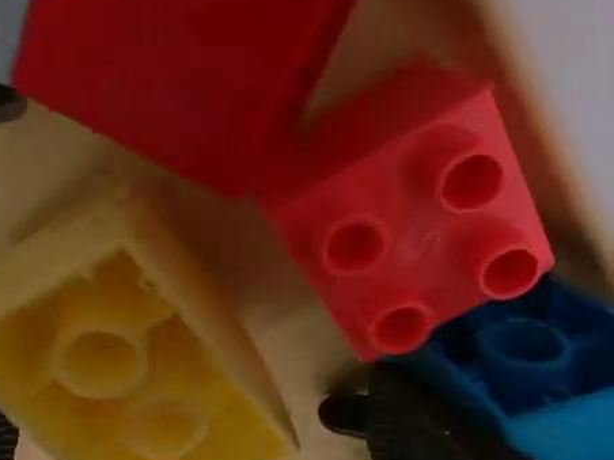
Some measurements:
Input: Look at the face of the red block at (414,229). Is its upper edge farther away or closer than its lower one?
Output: closer
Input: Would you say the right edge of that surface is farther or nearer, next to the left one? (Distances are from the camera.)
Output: farther
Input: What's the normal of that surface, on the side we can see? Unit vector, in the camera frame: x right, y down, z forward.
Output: [0.20, 0.38, -0.90]
